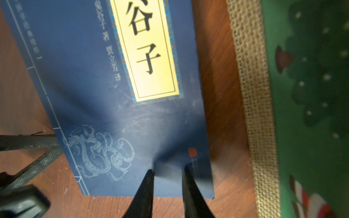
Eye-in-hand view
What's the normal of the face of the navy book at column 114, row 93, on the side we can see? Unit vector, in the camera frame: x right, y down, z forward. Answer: [-0.14, 0.29, -0.95]
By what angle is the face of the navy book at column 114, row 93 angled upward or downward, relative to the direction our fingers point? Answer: 10° up.
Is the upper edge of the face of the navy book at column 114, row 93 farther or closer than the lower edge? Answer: Closer.
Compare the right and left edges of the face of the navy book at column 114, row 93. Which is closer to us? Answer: Right.
